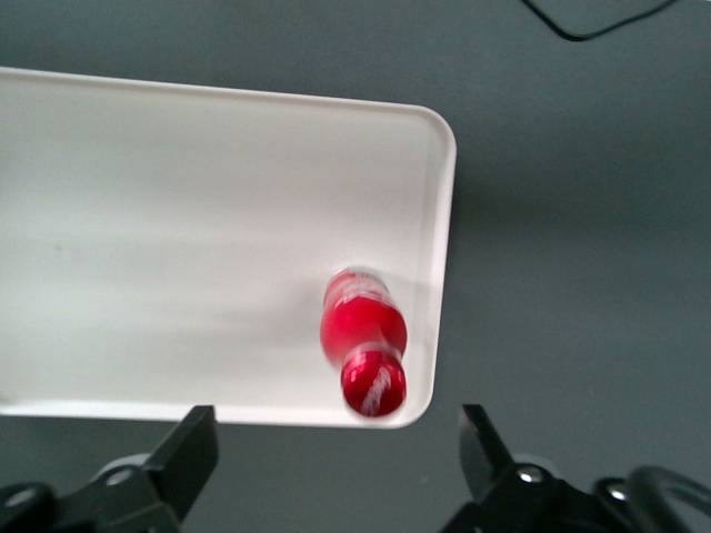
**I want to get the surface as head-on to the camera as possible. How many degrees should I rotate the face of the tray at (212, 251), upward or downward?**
Turn it 6° upward.

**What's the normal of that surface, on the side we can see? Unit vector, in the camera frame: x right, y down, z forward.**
x=0.08, y=0.13, z=-0.99

